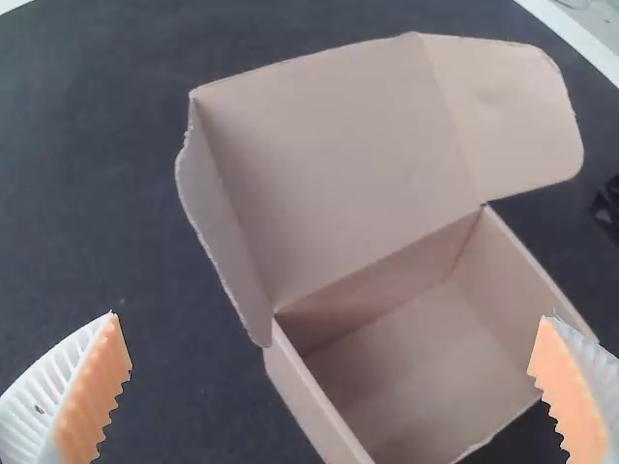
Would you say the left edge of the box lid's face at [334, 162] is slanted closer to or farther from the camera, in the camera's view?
closer
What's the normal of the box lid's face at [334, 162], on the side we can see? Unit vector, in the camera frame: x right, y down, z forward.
[0.41, 0.06, -0.91]
